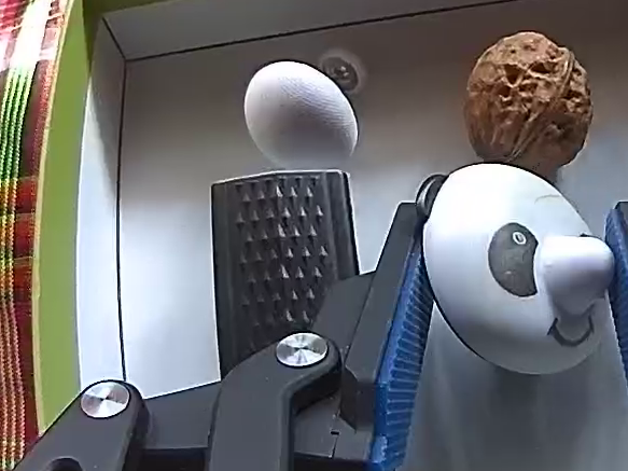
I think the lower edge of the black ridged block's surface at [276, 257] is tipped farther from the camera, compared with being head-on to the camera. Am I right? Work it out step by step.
Normal (right, down, forward): (-0.17, -0.37, -0.91)
Result: No
